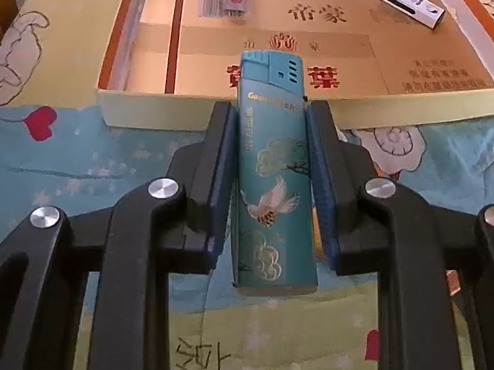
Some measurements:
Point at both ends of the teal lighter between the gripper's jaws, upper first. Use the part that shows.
column 273, row 49 and column 276, row 295
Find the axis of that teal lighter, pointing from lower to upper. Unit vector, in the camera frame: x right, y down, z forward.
x=0.02, y=-0.97, z=0.25
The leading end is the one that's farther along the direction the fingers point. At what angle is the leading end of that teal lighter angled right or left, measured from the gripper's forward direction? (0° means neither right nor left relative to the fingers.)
0°
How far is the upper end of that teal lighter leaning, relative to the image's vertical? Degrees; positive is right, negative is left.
-1
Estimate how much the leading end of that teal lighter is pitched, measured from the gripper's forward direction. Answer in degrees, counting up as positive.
35
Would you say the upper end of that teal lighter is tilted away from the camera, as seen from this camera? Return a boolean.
true
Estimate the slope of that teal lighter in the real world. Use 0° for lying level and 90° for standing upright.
13°
